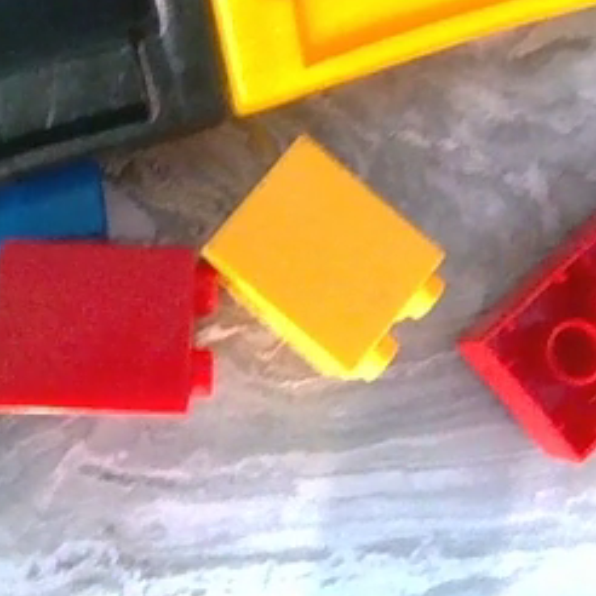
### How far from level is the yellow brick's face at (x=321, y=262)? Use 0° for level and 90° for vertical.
1 degree

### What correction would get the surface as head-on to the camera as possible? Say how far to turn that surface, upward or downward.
turn it downward by 5 degrees

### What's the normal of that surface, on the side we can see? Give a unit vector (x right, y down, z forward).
x=0.13, y=-0.06, z=-0.99

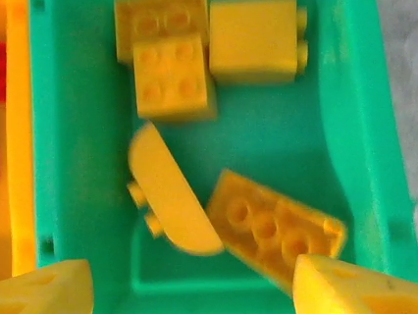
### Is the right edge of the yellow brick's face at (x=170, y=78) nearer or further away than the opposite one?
nearer

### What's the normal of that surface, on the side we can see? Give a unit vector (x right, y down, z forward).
x=-0.09, y=-0.02, z=-1.00

